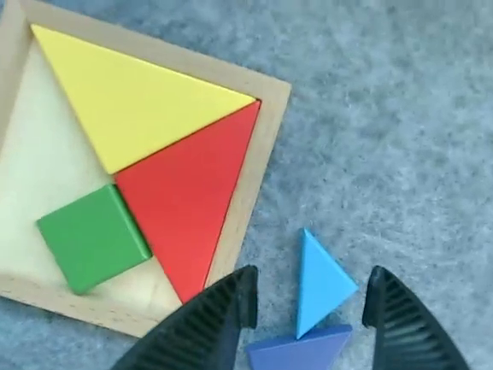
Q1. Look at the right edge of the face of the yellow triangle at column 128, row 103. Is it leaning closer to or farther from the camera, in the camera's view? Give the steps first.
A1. Normal (right, down, forward): (-0.08, -0.02, -1.00)
Result: Closer to the camera

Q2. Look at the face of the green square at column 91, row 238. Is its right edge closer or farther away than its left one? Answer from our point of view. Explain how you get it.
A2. Normal (right, down, forward): (-0.08, 0.00, -1.00)
Result: Closer

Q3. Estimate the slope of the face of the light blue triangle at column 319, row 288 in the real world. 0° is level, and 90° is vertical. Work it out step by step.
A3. Normal (right, down, forward): (-0.09, 0.03, -1.00)
Up: (-0.09, -0.01, -1.00)
Result: 2 deg

